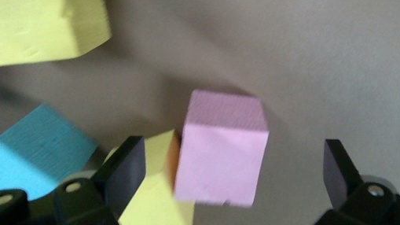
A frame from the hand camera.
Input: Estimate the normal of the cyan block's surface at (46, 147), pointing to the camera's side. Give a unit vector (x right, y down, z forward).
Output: [0.69, -0.63, -0.36]
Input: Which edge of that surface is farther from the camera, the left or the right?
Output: right
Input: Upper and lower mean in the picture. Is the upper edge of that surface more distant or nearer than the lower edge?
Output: more distant
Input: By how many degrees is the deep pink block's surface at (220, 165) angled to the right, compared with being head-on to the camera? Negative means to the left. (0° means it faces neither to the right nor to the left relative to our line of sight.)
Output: 0
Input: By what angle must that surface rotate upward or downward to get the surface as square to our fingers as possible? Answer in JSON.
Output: {"turn": "up", "degrees": 7}
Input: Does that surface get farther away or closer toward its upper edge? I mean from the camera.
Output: closer
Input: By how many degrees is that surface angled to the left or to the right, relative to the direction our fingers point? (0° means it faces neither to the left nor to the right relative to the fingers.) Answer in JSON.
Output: {"direction": "right", "degrees": 5}
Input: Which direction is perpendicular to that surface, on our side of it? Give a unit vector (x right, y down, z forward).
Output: [-0.07, 0.43, -0.90]
